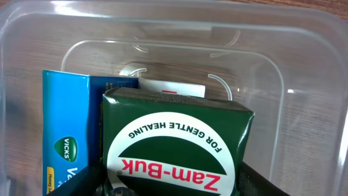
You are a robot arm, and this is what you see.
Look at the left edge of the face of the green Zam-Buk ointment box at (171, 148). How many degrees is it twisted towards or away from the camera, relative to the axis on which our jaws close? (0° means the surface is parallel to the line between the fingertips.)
away by 4 deg

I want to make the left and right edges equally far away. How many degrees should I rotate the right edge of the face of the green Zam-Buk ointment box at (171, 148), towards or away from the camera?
turn it away from the camera by 5 deg

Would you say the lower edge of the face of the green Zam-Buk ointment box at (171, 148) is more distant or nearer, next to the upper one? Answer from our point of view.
more distant

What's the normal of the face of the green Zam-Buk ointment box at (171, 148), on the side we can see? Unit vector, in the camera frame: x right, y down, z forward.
[-0.06, 0.14, -0.99]

